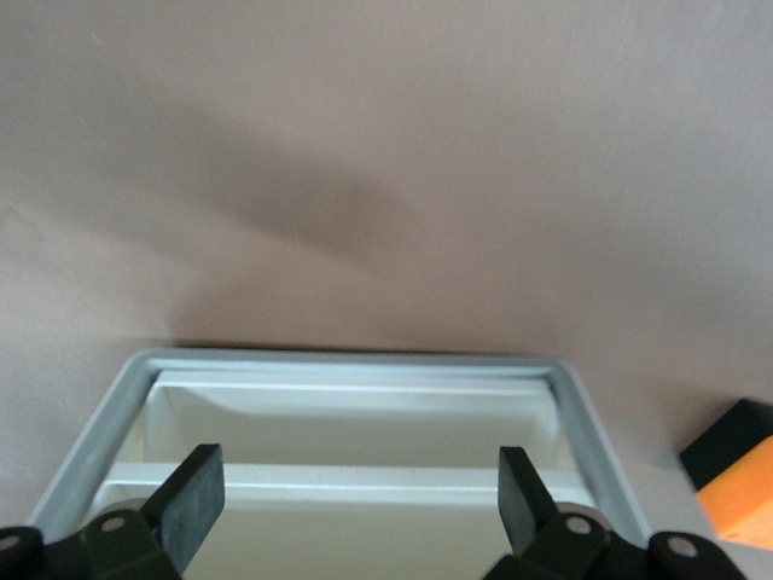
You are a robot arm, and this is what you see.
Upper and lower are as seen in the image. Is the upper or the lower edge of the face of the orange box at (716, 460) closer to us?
The lower edge

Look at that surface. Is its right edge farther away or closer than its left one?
Closer

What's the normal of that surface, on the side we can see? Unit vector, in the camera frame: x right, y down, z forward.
(-0.96, -0.25, -0.15)

